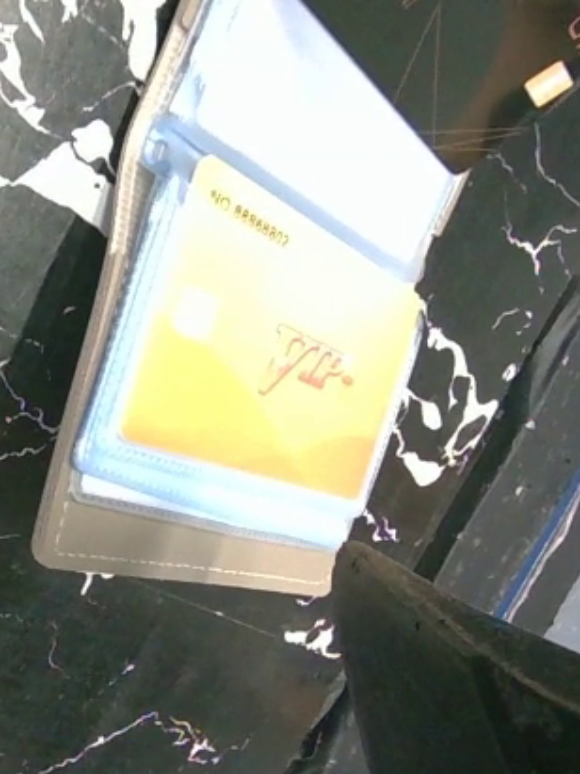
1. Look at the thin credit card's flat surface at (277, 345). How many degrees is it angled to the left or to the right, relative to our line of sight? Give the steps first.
Normal (right, down, forward): (0.77, 0.19, -0.62)
Result: 50° right
